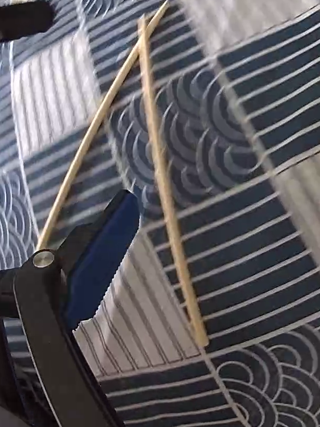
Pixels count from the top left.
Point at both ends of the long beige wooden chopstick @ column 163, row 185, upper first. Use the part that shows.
column 140, row 17 and column 205, row 347
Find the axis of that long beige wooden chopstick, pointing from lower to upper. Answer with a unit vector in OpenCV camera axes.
x=-0.18, y=-0.98, z=0.11
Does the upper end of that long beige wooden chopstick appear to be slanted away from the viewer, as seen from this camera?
Yes
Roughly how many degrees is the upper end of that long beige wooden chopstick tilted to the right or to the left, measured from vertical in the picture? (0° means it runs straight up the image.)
11 deg to the left
